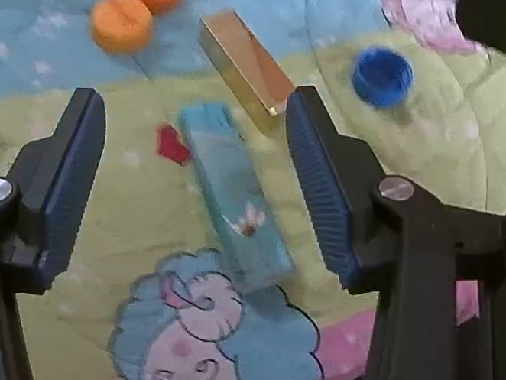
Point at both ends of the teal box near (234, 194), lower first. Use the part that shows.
(267, 288) and (201, 99)
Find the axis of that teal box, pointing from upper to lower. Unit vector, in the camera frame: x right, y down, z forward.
x=0.33, y=0.89, z=-0.33
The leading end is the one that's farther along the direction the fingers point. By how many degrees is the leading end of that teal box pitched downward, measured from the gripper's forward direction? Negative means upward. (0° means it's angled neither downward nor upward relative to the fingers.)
-26
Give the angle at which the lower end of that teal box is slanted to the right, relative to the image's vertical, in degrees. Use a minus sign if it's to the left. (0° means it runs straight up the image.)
19
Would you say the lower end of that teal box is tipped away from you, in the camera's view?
No.
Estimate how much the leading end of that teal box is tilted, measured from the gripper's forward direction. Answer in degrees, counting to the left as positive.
17
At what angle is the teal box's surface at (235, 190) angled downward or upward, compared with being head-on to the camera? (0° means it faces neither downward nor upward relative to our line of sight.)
Up by 25°.
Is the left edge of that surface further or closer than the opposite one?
Closer.
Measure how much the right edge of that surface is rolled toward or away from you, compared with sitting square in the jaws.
Away by 9°.
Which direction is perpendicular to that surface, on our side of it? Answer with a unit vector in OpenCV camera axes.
x=0.25, y=-0.42, z=-0.87
